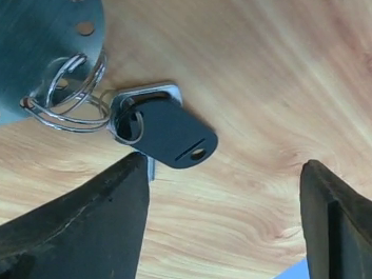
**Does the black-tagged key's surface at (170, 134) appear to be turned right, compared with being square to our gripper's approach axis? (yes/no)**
yes

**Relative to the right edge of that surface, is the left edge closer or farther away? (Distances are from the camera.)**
closer

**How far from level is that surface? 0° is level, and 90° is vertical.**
4°

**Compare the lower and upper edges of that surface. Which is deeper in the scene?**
the lower edge

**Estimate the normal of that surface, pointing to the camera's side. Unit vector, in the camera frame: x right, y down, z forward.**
[0.34, 0.72, -0.60]

